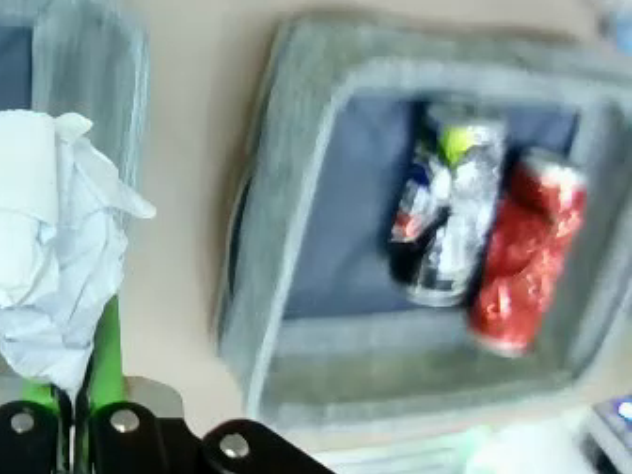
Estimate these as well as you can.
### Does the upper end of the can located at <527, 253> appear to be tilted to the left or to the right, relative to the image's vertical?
Right.

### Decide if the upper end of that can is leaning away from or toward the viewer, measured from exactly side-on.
Toward.

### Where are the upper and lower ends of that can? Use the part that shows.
<554, 154> and <494, 350>

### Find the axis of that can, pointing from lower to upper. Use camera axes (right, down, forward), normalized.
[0.21, -0.92, -0.34]

